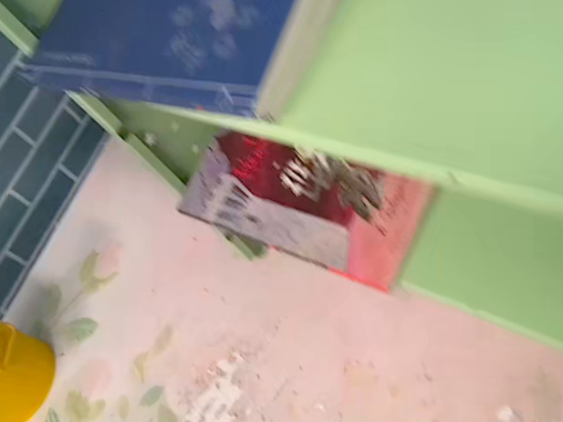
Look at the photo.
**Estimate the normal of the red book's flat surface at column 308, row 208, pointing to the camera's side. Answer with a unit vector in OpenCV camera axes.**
[-0.46, -0.43, -0.77]

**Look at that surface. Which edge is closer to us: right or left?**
Right.

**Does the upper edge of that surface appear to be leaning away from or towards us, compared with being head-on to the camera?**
Away.

